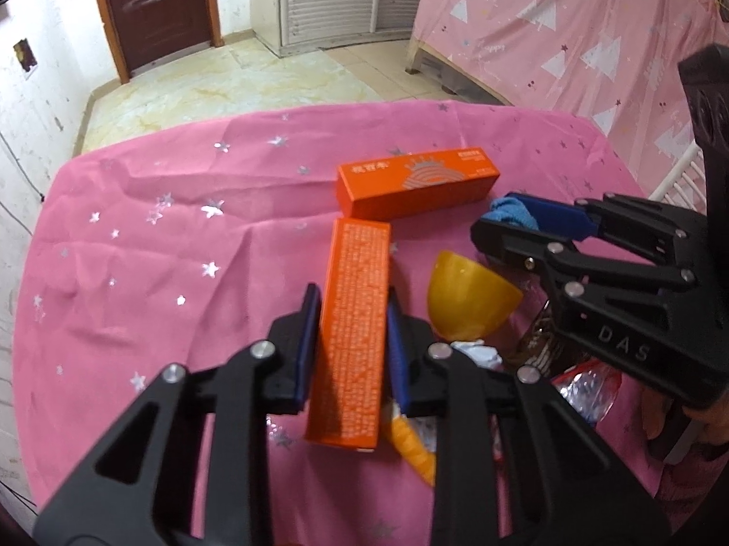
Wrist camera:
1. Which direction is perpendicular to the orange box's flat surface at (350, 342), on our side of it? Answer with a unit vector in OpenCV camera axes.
(0.10, -0.44, -0.89)
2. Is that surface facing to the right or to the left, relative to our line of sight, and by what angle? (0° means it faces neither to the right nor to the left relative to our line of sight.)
4° to the right
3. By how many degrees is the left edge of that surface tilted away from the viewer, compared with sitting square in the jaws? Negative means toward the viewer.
-3
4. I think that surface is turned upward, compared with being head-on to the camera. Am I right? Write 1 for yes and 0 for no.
1
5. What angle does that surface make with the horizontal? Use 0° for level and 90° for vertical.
3°
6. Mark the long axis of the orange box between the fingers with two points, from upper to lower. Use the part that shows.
(363, 220) and (341, 447)
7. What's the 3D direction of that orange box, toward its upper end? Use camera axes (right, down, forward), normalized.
(0.07, -0.89, 0.44)
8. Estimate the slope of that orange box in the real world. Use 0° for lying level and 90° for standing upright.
2°
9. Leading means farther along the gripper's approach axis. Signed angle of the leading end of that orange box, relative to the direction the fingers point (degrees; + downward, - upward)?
-40
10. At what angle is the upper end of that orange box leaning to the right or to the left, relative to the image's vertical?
5° to the right
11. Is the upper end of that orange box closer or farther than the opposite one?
farther
